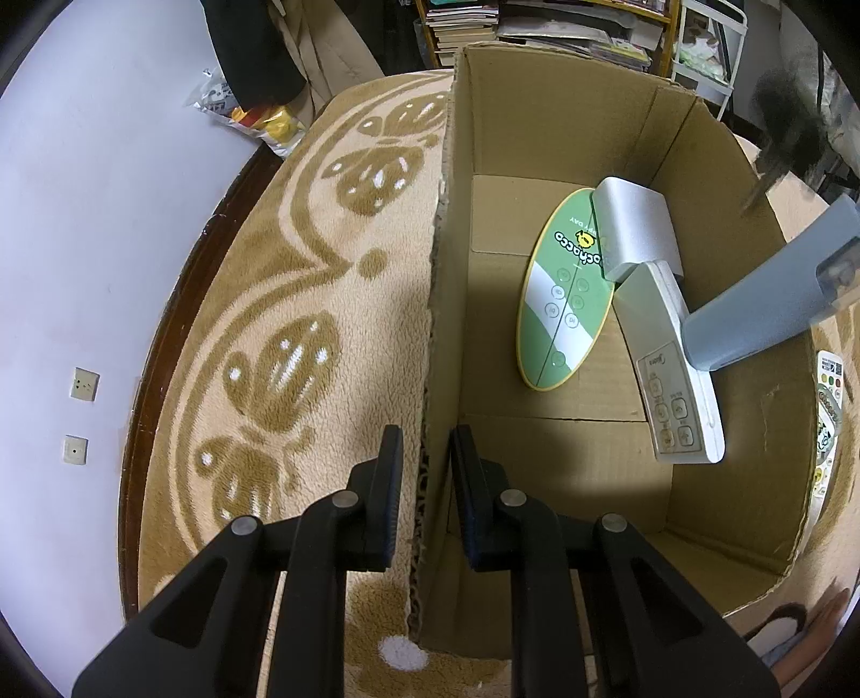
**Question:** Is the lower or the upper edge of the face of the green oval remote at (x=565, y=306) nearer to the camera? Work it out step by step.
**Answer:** Normal (right, down, forward): x=-0.11, y=-0.17, z=-0.98
Result: lower

